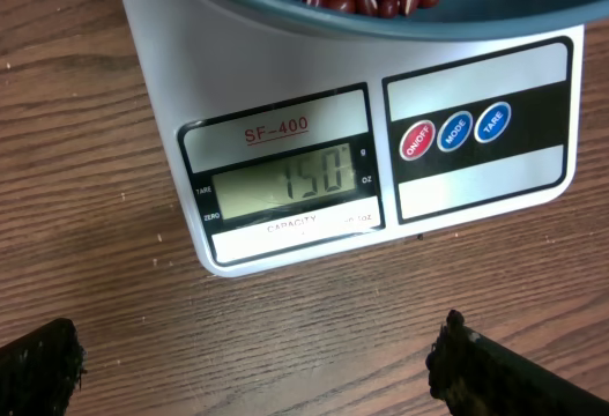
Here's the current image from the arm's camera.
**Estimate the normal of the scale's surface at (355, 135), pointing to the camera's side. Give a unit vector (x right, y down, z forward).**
x=0.16, y=0.30, z=-0.94

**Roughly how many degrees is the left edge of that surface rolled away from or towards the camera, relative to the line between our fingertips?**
Towards by 4°

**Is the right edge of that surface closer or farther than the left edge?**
Farther

